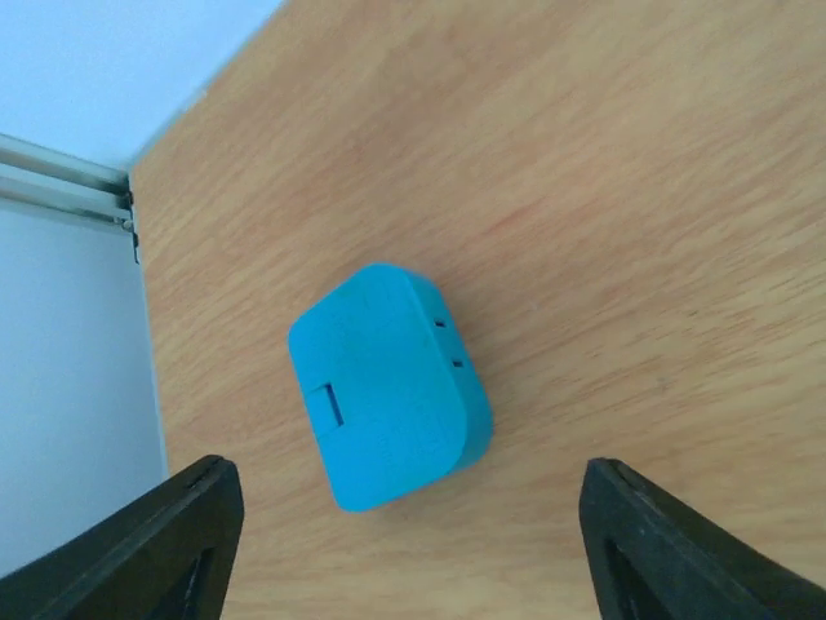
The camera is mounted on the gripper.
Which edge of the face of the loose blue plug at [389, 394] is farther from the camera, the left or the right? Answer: left
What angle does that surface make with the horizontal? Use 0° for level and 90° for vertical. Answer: 1 degree
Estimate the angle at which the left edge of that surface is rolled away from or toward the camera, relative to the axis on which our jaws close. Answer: away by 33 degrees
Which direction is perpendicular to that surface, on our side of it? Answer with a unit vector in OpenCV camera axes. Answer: (-0.55, -0.08, -0.83)
